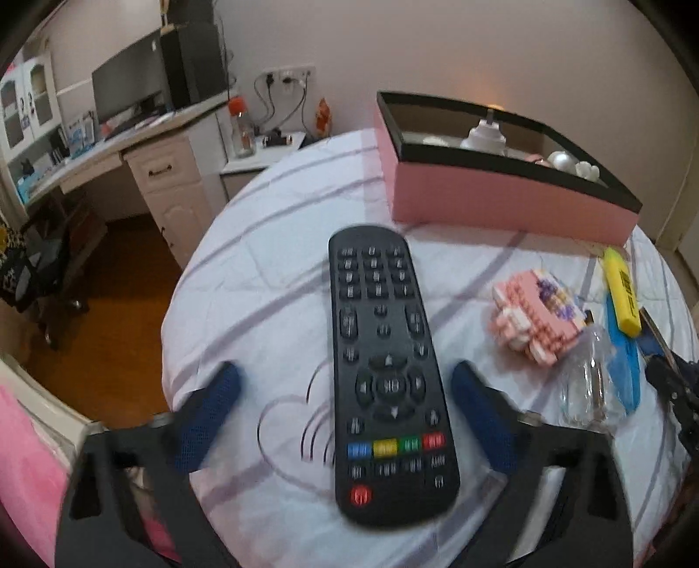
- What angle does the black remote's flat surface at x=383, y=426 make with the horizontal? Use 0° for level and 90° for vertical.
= 4 deg
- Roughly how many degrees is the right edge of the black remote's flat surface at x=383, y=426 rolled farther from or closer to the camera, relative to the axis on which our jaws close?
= 3 deg closer
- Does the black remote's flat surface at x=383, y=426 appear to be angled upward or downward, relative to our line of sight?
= up
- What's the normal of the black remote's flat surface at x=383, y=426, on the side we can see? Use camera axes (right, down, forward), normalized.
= (-0.02, -0.71, -0.71)
